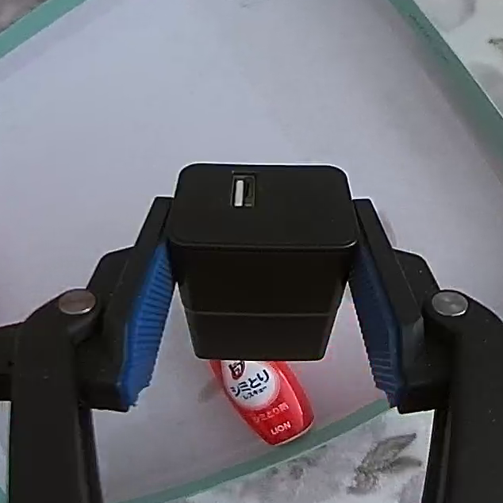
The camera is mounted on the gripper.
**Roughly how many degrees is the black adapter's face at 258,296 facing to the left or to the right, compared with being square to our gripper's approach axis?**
To the left by 3 degrees.

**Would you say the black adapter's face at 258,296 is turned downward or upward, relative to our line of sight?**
Downward.

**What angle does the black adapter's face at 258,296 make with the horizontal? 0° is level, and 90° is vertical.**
54 degrees.

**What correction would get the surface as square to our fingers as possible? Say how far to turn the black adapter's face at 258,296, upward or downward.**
Turn it upward by 18 degrees.

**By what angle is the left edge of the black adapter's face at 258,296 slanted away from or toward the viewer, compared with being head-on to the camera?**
Away from the viewer by 5 degrees.

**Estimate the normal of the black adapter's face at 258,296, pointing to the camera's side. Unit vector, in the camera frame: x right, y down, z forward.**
(-0.06, 0.80, -0.60)

